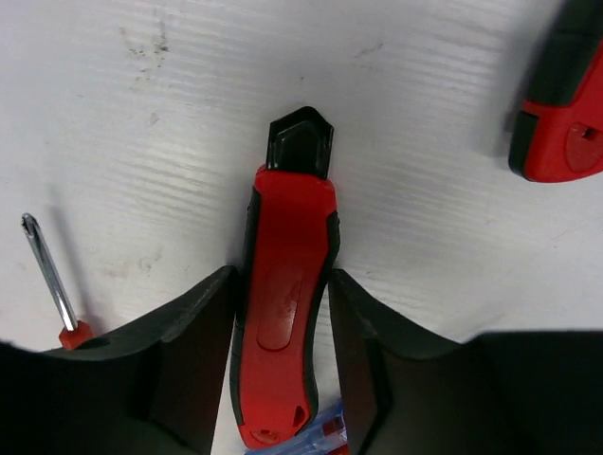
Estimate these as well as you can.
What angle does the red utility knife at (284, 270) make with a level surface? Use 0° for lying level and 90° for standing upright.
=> 6 deg
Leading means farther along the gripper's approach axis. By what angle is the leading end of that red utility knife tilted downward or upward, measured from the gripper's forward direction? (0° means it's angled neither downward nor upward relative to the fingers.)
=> 65 deg up
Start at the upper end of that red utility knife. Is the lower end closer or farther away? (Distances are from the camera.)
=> farther away
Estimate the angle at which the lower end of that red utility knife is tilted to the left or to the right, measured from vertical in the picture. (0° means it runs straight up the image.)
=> 6 deg left
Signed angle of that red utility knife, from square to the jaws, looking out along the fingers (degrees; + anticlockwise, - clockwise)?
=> -6
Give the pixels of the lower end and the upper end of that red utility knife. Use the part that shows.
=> (266, 449) and (301, 106)
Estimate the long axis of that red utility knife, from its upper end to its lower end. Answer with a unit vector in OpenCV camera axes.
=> (-0.11, 0.90, 0.42)
